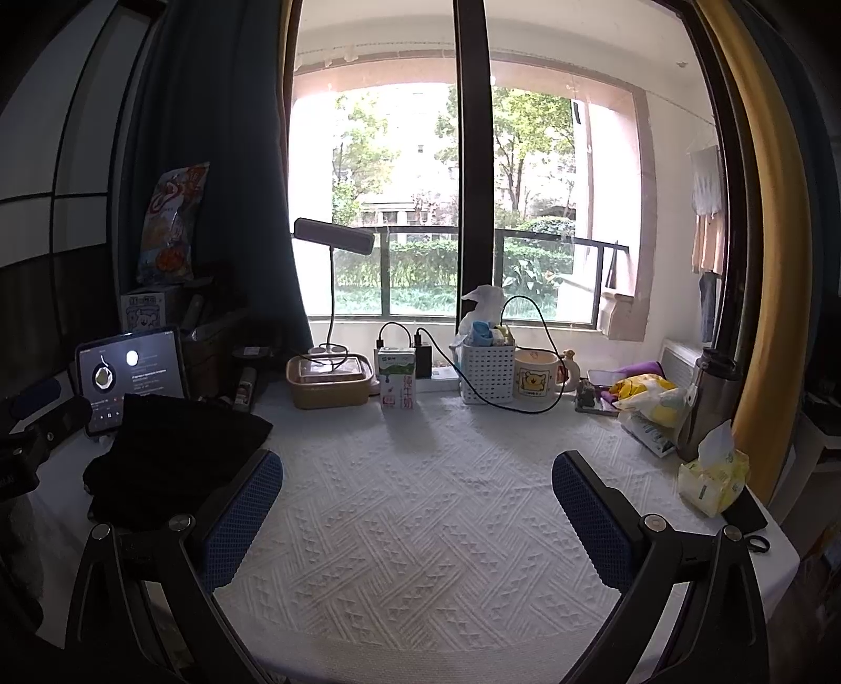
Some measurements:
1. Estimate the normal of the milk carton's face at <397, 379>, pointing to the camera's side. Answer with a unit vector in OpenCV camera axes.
(-0.04, 0.25, -0.97)
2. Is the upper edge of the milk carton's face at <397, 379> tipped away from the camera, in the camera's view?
No.
